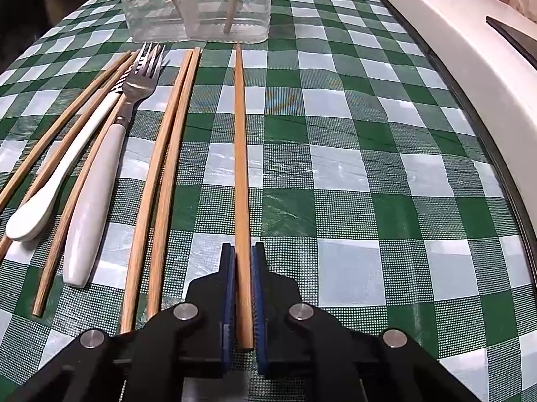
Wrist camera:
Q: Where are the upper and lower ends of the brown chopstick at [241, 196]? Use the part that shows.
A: [237, 42] and [245, 349]
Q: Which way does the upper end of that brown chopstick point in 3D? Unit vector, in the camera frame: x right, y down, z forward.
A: x=-0.08, y=-0.80, z=0.59
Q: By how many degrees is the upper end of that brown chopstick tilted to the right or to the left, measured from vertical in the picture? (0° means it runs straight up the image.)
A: Left by 2 deg.
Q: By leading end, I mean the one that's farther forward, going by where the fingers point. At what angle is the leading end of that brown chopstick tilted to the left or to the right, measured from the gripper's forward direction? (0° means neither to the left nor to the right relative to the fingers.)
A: Left by 1 deg.
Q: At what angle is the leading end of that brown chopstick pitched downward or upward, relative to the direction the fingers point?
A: Up by 35 deg.
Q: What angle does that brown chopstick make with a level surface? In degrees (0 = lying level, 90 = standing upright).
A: 2 deg.
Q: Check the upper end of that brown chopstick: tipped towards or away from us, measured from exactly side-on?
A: Away.
